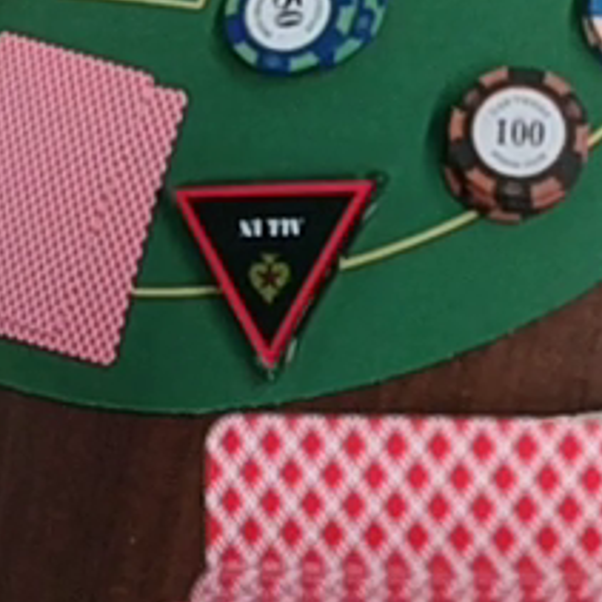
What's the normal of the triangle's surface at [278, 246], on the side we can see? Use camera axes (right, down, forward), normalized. (-0.20, -0.09, -0.98)
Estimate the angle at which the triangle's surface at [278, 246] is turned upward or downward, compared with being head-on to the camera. 9 degrees up
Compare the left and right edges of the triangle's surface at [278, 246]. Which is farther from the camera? left
